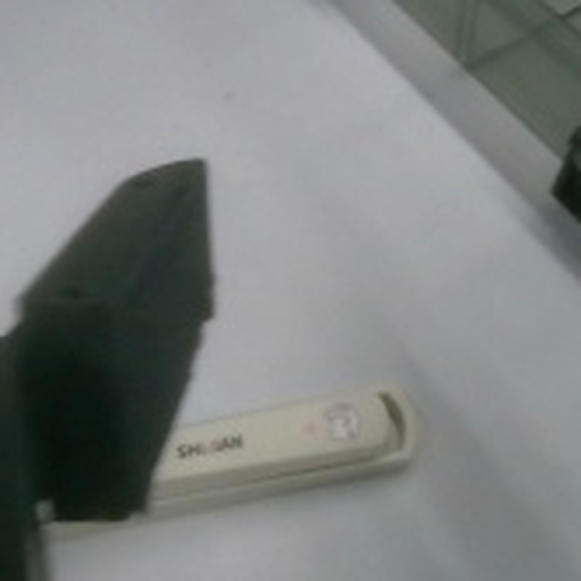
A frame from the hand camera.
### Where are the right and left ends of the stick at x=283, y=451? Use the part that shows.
x=418, y=425 and x=141, y=477

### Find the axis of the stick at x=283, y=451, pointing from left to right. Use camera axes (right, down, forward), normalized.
(0.99, -0.13, 0.10)

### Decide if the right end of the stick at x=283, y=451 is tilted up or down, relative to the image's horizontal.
Up.

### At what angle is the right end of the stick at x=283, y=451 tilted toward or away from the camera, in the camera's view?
4 degrees away.

